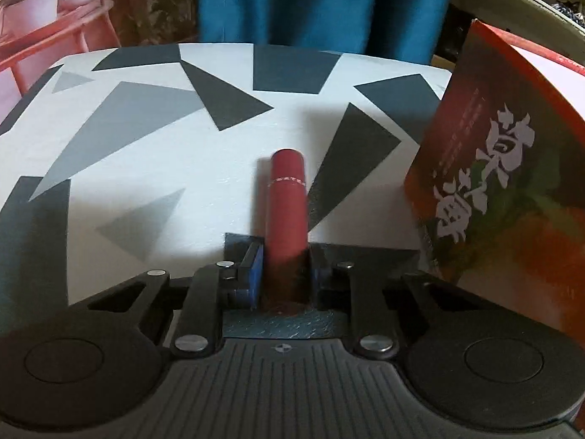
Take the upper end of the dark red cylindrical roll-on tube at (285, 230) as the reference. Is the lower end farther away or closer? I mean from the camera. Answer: Closer.
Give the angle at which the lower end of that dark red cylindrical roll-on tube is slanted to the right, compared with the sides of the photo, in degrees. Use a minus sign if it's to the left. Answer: -4
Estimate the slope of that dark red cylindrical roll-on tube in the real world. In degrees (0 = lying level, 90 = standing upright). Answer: 4°.
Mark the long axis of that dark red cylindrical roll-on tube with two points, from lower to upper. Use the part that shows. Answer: (280, 310) and (290, 149)
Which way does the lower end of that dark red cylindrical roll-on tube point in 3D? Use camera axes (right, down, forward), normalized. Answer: (-0.03, 0.78, -0.63)
